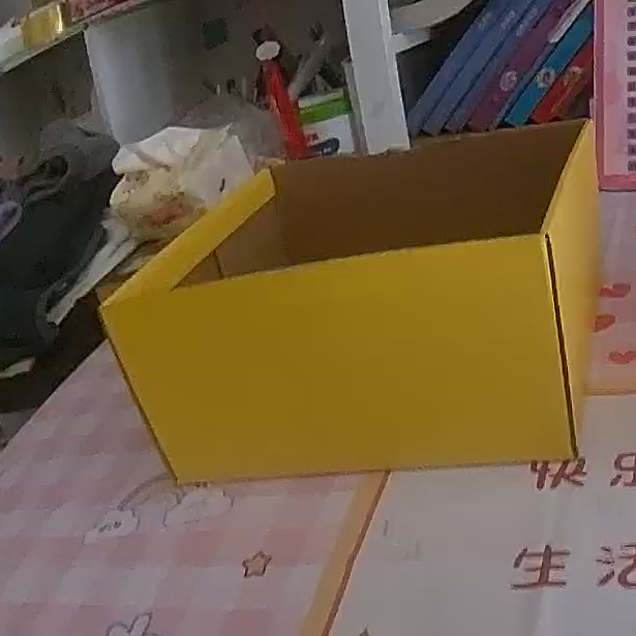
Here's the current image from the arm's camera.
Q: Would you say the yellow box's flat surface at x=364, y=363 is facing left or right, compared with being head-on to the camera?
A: Left.
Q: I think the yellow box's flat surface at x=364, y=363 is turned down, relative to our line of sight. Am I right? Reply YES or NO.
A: YES
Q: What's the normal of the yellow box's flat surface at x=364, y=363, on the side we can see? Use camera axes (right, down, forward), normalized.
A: x=-0.34, y=0.48, z=-0.81
